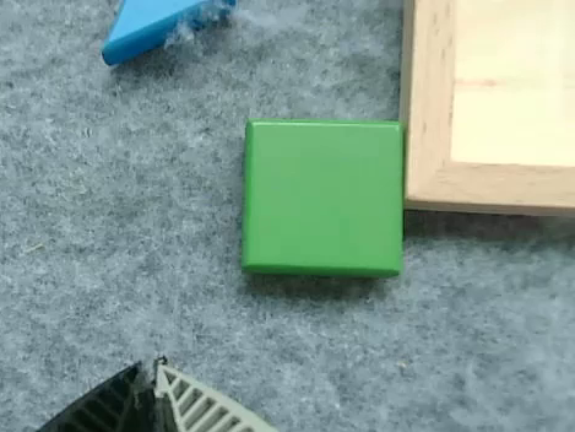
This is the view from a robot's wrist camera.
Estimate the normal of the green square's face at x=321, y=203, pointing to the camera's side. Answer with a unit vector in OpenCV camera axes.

[0.12, -0.21, -0.97]

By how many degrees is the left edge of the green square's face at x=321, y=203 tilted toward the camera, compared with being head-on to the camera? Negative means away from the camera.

11

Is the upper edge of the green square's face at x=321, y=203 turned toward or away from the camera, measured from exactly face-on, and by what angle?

away from the camera by 13°

